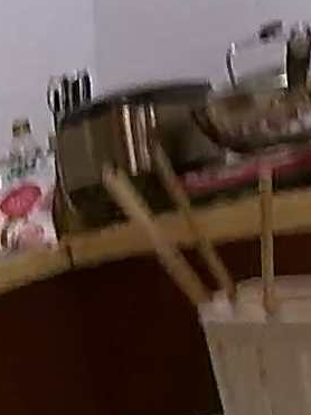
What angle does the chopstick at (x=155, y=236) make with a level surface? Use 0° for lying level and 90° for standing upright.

63°

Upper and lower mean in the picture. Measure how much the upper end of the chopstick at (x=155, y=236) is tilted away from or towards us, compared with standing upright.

2° towards

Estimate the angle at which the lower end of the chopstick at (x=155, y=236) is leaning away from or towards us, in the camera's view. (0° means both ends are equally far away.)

5° away

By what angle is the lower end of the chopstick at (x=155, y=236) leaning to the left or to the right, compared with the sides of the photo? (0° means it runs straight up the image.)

37° right

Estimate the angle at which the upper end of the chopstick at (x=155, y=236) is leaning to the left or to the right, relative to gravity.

27° left

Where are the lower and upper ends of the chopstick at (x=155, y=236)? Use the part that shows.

(x=205, y=302) and (x=106, y=169)

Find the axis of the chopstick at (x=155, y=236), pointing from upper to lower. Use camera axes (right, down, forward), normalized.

x=0.61, y=0.79, z=0.05

